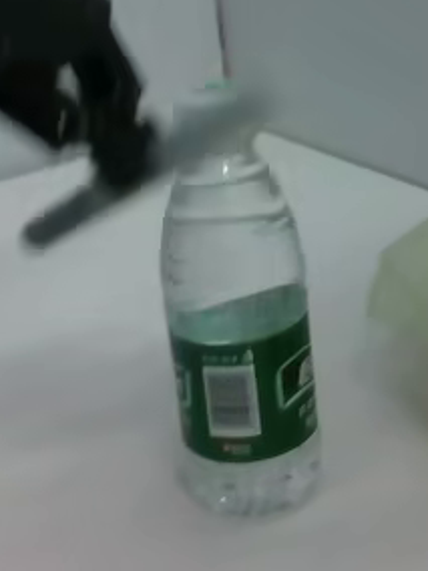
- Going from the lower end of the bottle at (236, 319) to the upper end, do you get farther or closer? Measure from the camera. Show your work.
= Ends: upper (220, 136); lower (252, 514)
Axis, lower to upper (right, down, forward): x=-0.09, y=-0.96, z=-0.28
Result: closer
